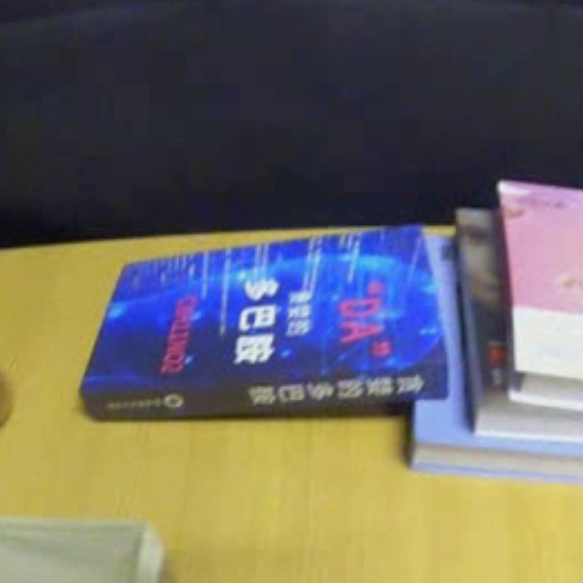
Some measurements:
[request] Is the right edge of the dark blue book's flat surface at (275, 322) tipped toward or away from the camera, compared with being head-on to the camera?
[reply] Toward the camera
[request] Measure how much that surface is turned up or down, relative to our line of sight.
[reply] 49 deg up
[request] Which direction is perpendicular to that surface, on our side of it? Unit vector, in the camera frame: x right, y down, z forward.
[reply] [-0.20, -0.77, -0.61]
